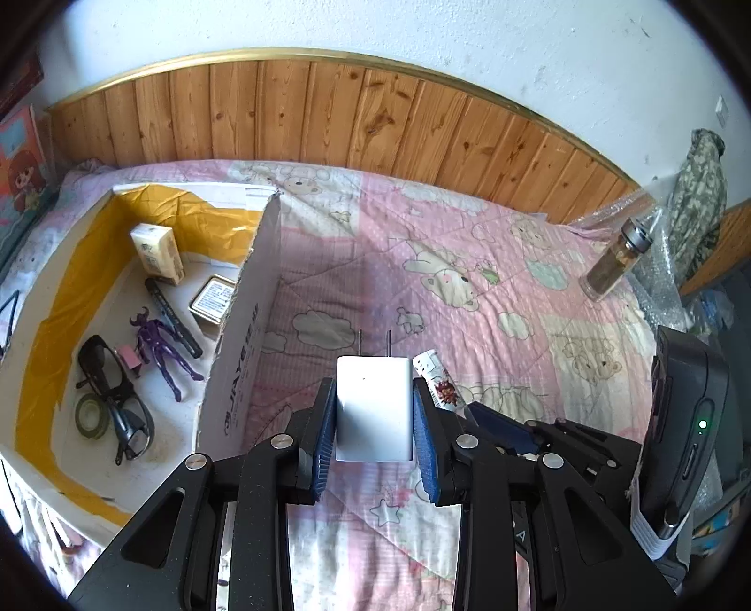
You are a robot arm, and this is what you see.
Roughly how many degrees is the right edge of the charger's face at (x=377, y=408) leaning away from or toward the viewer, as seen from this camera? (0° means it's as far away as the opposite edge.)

2 degrees away from the viewer

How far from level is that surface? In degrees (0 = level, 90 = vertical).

19 degrees

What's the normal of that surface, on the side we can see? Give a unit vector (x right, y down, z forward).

x=0.03, y=-0.34, z=-0.94

